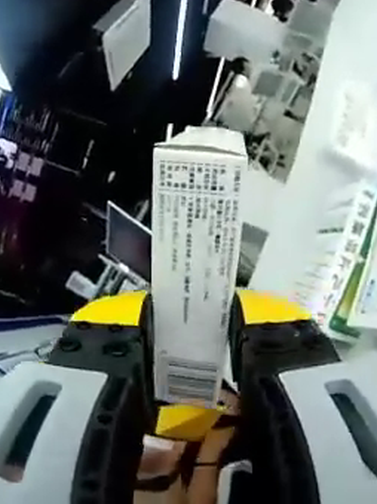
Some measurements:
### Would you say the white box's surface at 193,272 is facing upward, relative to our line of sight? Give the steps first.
Normal (right, down, forward): (-0.12, 0.42, -0.90)
Result: no

